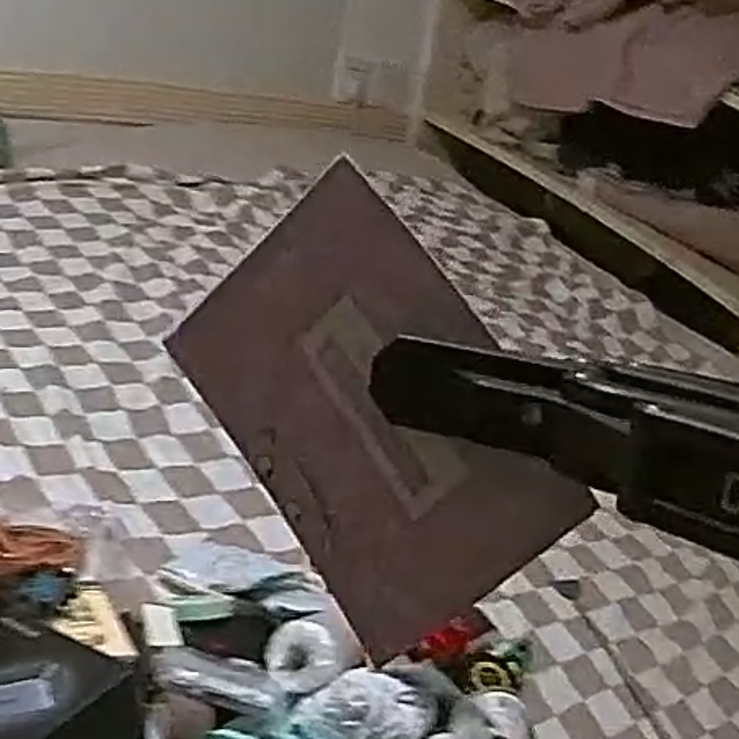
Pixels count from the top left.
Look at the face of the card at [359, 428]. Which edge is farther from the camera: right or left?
The left edge.
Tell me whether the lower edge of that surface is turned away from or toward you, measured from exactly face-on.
Away from me.
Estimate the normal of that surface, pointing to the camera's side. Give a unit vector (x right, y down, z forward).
x=-0.26, y=0.10, z=-0.96
